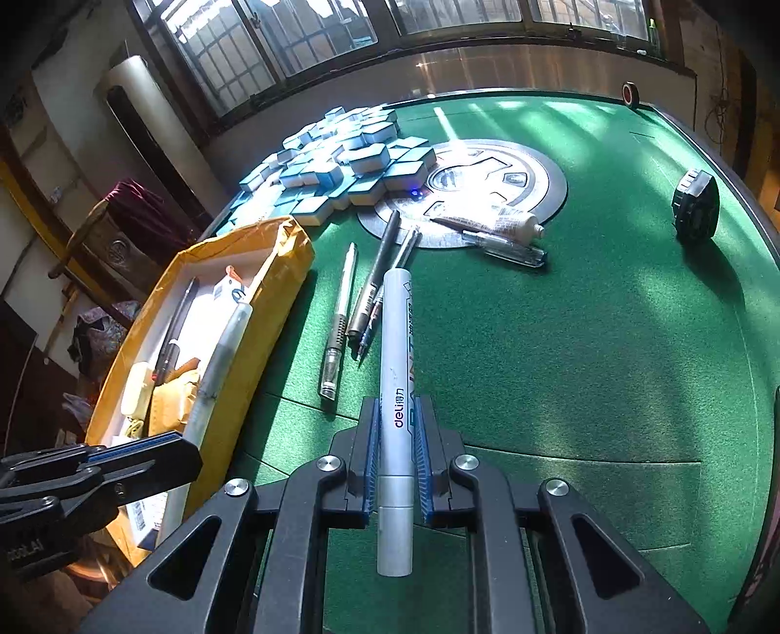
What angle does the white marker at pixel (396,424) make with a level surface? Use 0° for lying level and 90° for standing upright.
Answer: 3 degrees.
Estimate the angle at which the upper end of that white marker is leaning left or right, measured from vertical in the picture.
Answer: Right by 1 degree.
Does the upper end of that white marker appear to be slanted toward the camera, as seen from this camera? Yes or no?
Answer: No.
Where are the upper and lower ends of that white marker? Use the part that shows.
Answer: (398,268) and (393,576)
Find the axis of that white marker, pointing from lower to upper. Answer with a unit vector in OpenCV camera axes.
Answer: (0.02, -0.83, 0.55)
